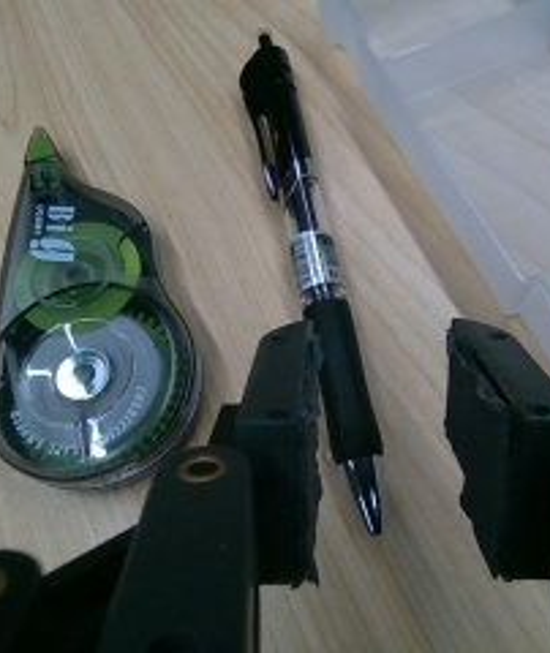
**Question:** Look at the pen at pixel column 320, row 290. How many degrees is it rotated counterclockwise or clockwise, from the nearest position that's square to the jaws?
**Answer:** Counterclockwise by 18 degrees

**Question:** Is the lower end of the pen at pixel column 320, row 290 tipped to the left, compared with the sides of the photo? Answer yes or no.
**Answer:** No

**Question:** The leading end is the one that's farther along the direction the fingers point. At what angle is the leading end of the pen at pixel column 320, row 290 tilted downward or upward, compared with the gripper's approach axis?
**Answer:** Upward by 49 degrees

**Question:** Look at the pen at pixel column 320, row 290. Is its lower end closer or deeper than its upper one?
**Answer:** Closer

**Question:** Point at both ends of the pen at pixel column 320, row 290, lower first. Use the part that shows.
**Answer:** column 381, row 532 and column 255, row 35

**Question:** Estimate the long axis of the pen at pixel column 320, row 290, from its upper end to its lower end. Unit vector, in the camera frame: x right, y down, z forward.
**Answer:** [0.19, 0.90, -0.40]

